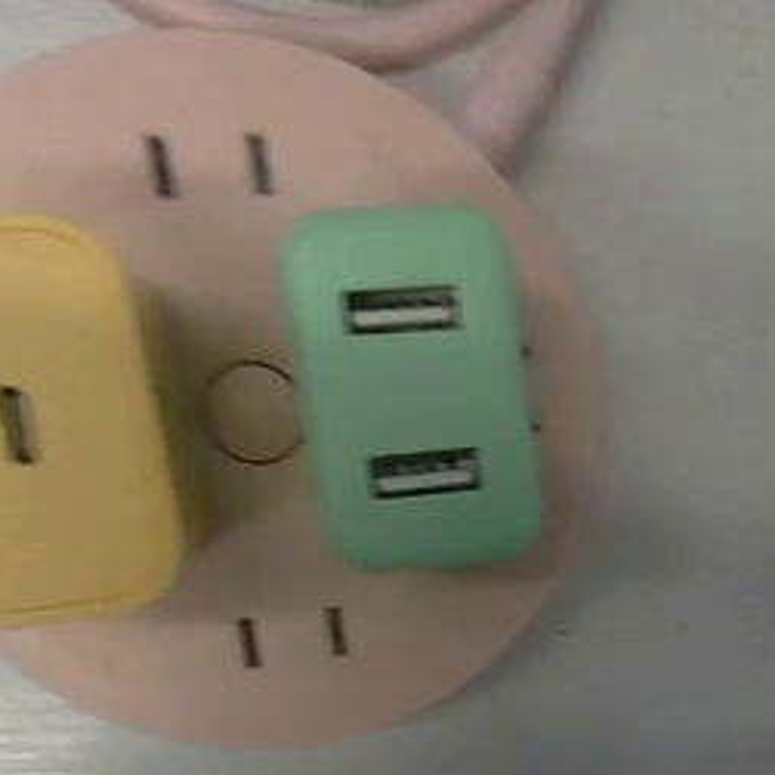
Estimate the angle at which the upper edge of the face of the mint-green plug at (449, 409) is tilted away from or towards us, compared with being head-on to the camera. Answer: Away from us by 2°.
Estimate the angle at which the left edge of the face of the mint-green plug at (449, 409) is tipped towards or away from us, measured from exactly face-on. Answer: Towards us by 5°.
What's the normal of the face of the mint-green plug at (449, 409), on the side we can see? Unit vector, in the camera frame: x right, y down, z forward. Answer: [0.05, -0.05, -1.00]
